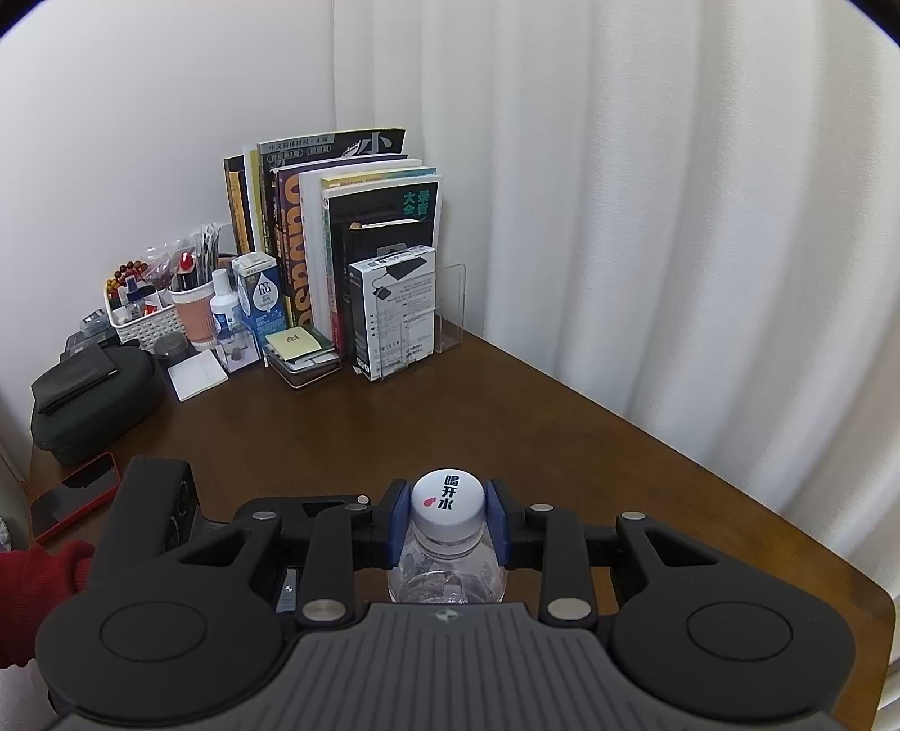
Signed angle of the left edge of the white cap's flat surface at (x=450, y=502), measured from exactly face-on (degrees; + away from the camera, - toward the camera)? 4
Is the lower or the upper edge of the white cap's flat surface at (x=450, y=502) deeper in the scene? upper
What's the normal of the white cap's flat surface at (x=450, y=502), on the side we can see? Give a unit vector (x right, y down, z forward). x=-0.06, y=-0.80, z=-0.60
